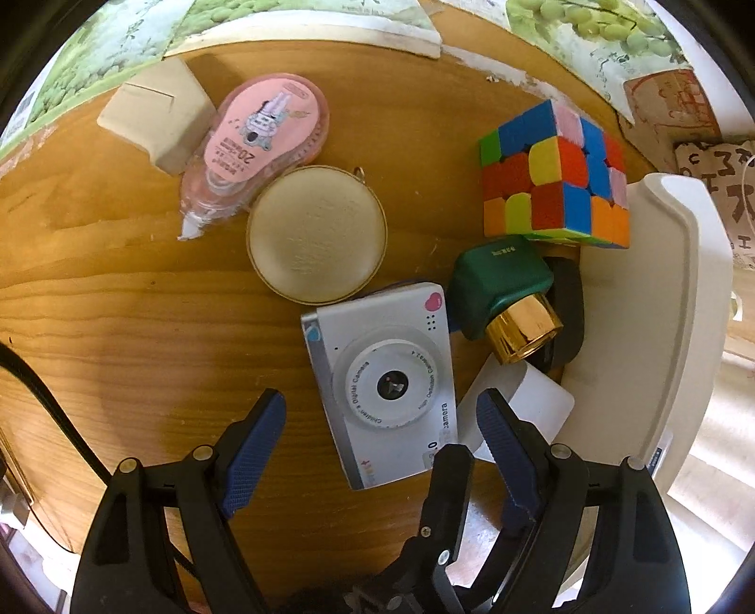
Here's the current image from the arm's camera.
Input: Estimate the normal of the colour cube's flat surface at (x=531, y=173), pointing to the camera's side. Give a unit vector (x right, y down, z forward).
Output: [-0.97, 0.03, -0.24]
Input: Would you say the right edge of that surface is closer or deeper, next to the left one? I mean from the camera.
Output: Closer
